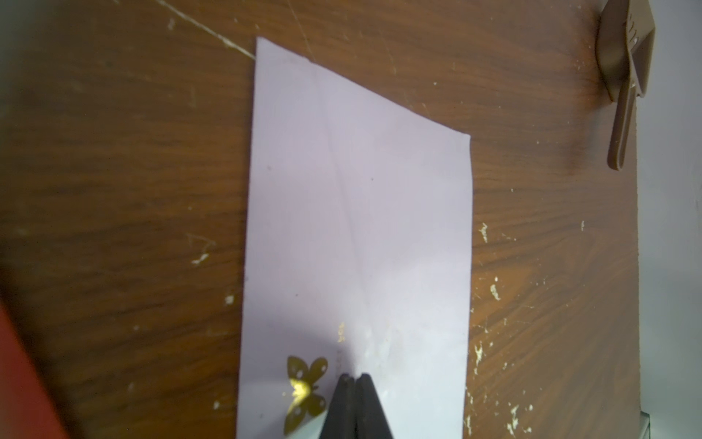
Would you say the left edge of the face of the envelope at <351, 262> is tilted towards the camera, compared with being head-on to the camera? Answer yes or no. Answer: yes
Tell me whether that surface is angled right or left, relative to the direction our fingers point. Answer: right
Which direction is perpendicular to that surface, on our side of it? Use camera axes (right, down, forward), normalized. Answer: [0.52, -0.05, -0.85]
